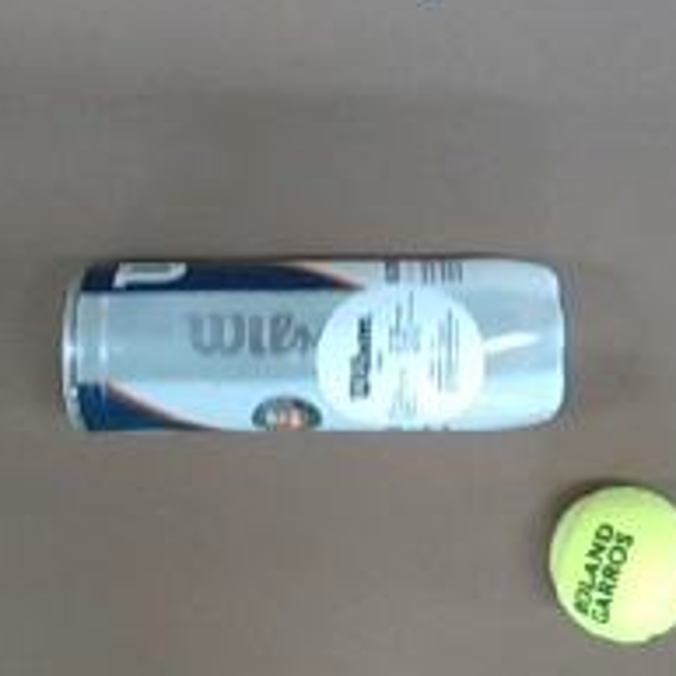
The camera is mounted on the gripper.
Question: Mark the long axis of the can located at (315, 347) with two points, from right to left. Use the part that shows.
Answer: (561, 339) and (64, 355)

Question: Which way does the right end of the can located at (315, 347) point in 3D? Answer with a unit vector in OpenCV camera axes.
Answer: (1.00, -0.03, 0.00)

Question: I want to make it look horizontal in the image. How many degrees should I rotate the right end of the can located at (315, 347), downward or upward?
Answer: Turn it 2 degrees down

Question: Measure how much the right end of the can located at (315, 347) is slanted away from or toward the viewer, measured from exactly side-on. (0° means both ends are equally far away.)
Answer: 1 degree toward

